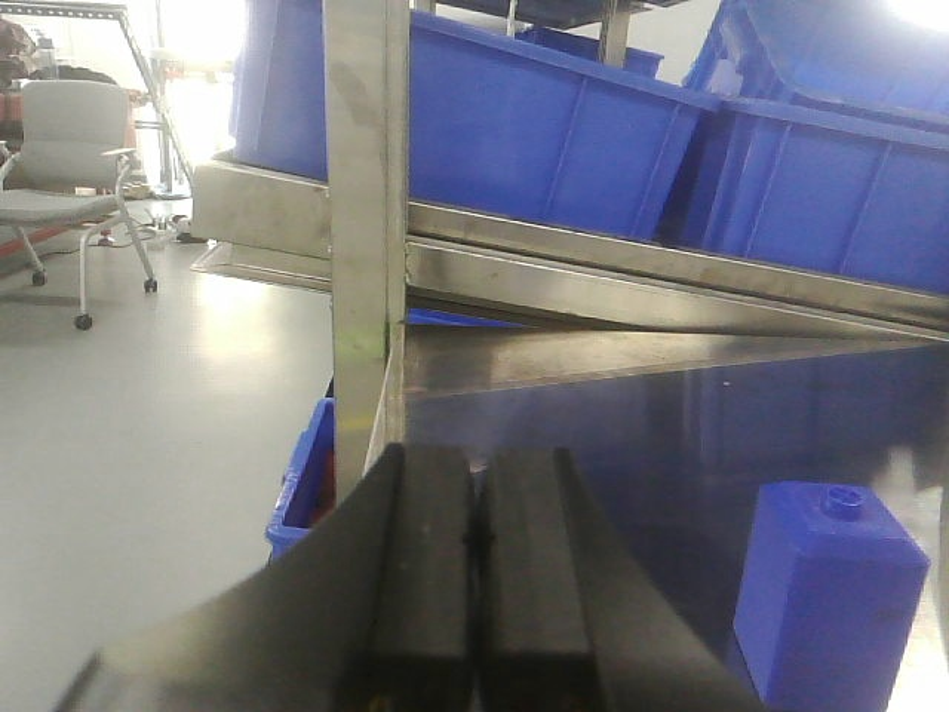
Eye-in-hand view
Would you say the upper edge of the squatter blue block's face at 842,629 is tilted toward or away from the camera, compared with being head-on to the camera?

toward

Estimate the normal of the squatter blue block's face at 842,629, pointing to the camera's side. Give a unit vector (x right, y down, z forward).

x=-0.07, y=0.35, z=-0.93

